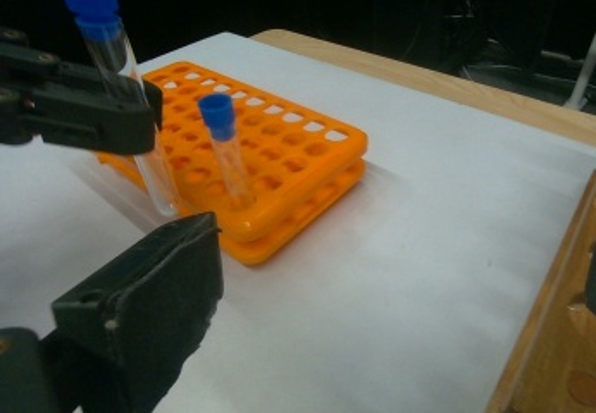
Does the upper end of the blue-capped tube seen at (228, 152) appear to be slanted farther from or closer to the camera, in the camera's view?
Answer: Closer.
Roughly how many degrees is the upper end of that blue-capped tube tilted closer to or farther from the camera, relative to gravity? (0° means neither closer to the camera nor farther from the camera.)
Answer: 6° closer.
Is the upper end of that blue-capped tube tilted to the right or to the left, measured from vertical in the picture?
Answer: Left.
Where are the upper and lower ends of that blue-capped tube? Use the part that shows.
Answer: (212, 93) and (243, 208)
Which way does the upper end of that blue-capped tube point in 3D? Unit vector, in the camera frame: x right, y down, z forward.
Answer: (-0.07, -0.66, -0.75)
